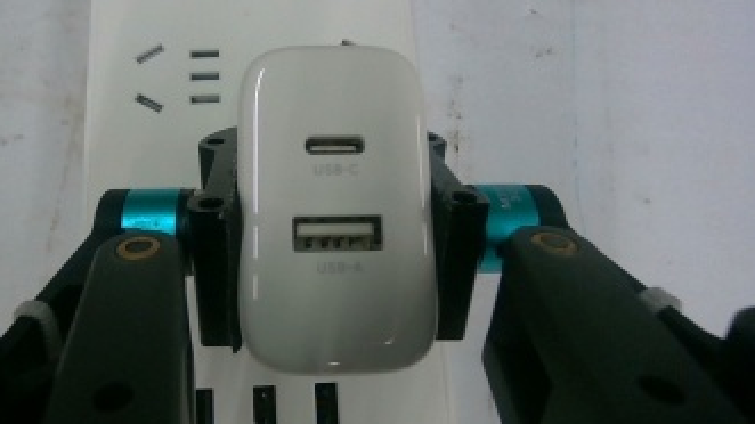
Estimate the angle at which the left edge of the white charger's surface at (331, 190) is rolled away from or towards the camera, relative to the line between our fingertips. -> 3 degrees away from the camera
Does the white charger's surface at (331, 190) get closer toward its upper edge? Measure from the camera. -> no
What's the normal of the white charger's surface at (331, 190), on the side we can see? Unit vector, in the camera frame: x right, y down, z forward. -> (0.15, -0.21, -0.97)
